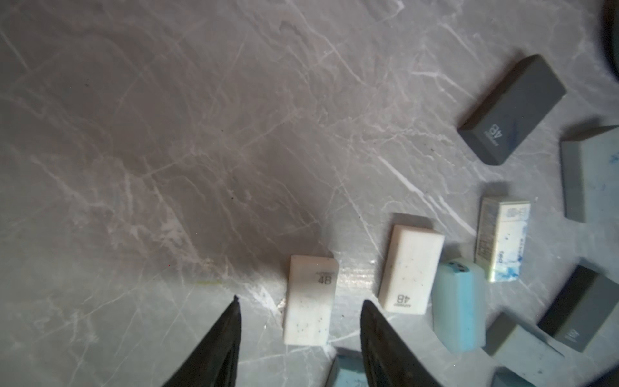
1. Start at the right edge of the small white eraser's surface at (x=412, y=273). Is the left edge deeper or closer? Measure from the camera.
closer
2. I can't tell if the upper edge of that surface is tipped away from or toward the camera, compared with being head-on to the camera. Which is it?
toward
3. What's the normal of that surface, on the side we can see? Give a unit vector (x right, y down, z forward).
x=0.10, y=0.20, z=-0.97
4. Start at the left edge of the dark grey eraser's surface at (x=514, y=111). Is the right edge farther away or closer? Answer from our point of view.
farther away
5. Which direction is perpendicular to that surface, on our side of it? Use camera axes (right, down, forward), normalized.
x=0.12, y=0.18, z=-0.98
